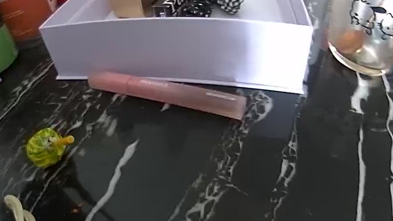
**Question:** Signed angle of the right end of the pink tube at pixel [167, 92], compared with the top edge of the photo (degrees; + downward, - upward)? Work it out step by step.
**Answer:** Ends: right [245, 110]; left [87, 77]
Result: 12

